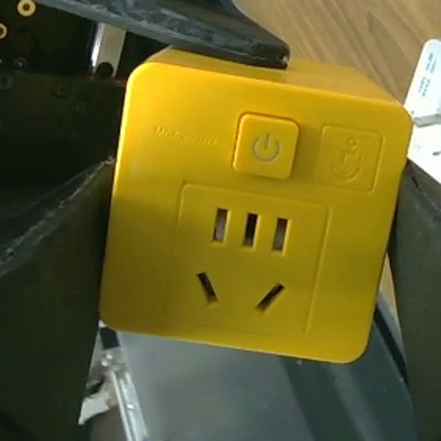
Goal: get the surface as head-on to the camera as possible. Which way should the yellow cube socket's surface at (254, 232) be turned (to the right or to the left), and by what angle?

Turn it 2 degrees right

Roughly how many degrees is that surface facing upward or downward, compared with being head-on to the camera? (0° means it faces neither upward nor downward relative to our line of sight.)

16 degrees down

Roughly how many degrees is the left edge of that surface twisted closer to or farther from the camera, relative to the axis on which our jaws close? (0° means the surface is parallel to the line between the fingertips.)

0 degrees

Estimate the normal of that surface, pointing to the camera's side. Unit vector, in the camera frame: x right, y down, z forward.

[-0.08, 0.26, -0.96]

